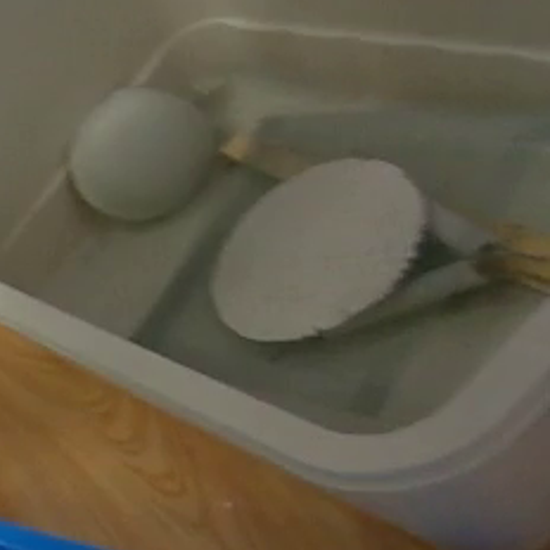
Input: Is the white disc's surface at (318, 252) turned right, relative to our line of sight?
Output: no
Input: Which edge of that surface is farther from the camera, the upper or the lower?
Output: upper
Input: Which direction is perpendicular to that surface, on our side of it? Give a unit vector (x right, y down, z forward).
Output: [-0.56, -0.43, -0.71]
